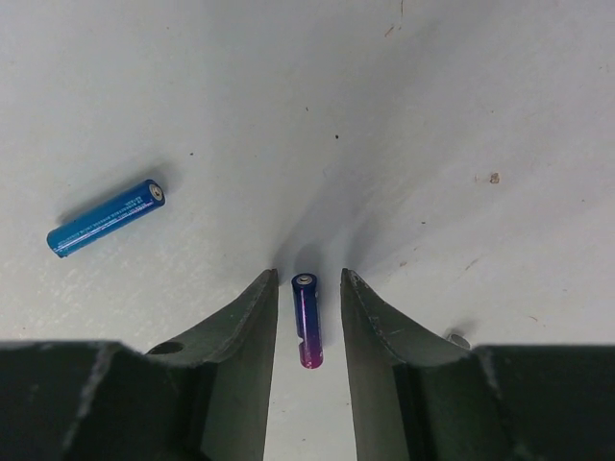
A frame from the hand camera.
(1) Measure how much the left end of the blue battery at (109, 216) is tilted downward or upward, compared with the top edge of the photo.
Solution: Down by 28°.
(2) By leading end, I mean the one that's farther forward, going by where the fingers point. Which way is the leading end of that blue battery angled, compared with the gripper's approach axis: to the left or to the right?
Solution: Right.
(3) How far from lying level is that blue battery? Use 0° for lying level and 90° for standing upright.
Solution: 4°.
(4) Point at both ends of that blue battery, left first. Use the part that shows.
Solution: (50, 247) and (162, 189)
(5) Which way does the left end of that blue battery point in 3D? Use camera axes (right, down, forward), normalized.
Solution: [-0.90, 0.44, 0.07]
